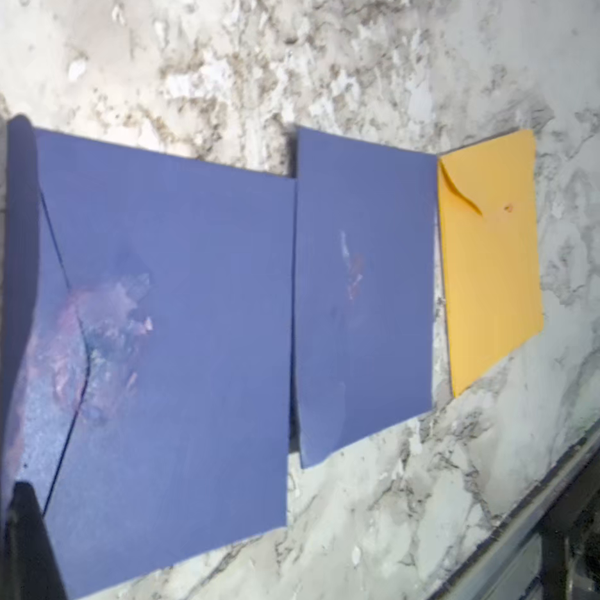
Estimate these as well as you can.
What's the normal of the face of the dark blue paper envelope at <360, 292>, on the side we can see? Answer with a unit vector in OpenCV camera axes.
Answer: (0.88, 0.07, -0.47)
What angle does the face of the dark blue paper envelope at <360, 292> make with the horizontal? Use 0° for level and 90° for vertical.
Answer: 1 degree.
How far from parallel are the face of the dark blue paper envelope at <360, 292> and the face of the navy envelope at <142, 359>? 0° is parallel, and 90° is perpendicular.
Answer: 1 degree.
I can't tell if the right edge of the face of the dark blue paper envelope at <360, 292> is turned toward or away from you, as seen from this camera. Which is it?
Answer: Away from me.
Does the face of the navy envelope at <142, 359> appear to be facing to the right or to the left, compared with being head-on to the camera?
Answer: To the right.
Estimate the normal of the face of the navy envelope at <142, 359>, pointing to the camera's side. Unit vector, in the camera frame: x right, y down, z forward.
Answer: (0.88, 0.05, -0.47)
